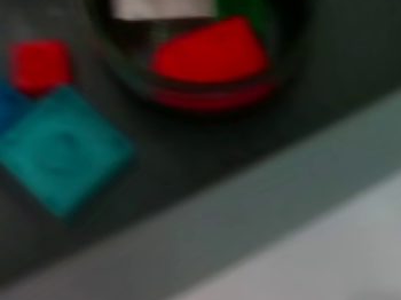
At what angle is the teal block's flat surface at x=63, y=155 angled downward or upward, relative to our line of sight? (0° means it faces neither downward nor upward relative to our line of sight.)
10° up
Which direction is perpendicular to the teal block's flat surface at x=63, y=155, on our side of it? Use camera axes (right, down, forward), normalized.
[-0.01, -0.17, -0.99]
